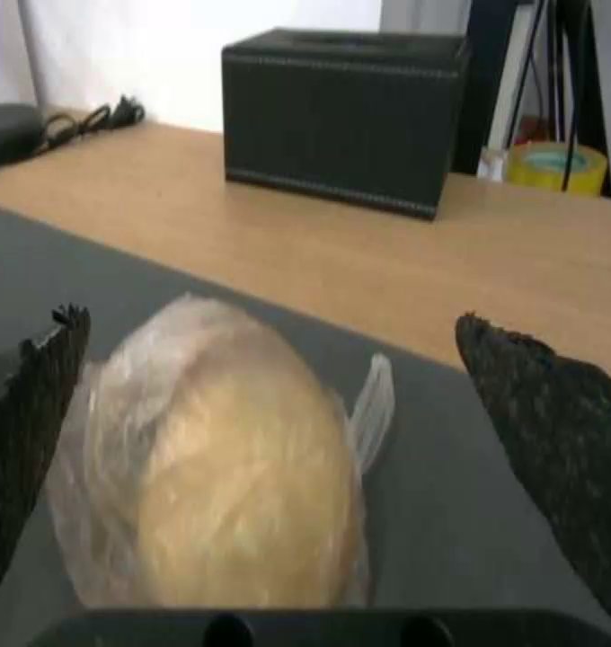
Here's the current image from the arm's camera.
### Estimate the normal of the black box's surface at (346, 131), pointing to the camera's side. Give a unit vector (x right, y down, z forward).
[-0.36, 0.48, -0.80]

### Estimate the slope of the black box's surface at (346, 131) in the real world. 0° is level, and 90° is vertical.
89°.

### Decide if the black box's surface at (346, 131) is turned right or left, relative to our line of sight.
Left.

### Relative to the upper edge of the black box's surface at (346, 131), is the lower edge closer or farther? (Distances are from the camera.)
Farther.

